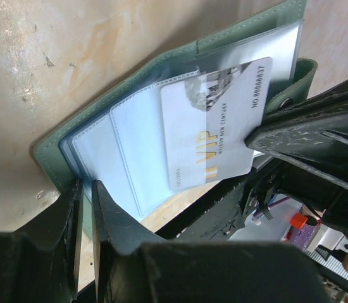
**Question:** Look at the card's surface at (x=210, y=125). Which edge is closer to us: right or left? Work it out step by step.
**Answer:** Normal (right, down, forward): (0.30, 0.64, -0.71)
Result: Left.

